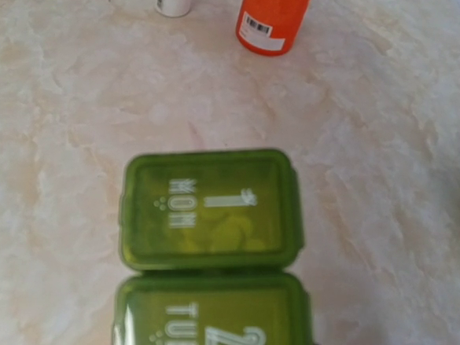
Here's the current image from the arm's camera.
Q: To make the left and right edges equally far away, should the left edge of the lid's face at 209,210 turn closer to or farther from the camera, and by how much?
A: turn it 8 deg closer to the camera
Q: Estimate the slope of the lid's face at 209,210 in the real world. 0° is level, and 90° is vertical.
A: 19 deg
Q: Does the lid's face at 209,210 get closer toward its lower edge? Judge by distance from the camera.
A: yes
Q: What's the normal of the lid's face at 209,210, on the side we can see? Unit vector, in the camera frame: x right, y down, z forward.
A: (-0.08, -0.36, -0.93)
